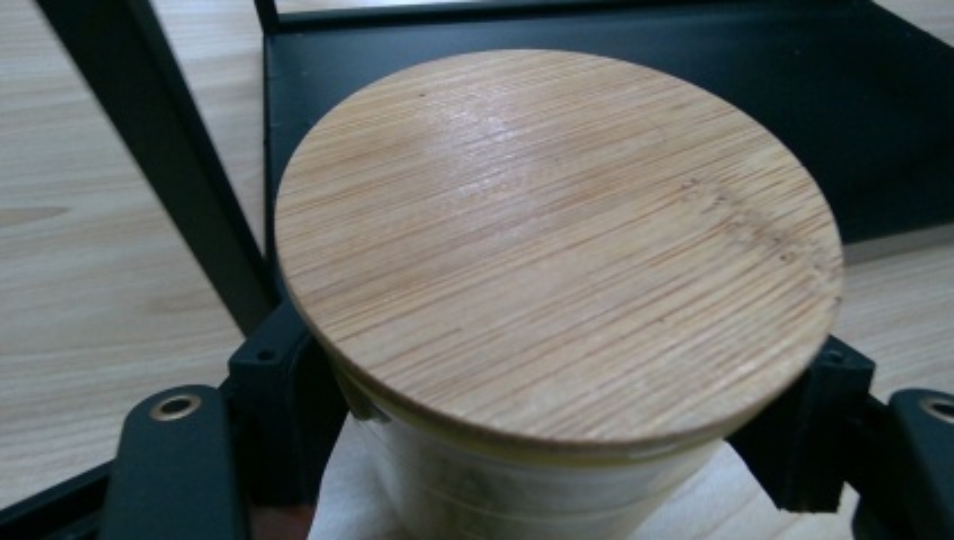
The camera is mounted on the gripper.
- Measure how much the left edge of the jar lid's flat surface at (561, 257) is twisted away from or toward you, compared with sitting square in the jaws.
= 2 deg toward me
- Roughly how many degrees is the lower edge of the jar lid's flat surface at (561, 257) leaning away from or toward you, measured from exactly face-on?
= 40 deg toward me
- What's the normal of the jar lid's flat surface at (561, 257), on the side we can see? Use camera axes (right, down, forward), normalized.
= (0.03, -0.61, -0.79)
